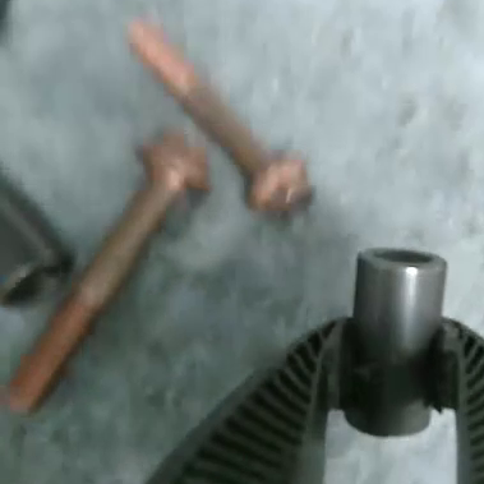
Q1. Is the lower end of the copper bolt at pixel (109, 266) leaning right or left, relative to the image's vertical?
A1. left

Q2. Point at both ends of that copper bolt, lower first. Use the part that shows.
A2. (15, 410) and (192, 141)

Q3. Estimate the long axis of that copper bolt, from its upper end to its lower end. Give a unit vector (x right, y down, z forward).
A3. (-0.47, 0.86, -0.21)

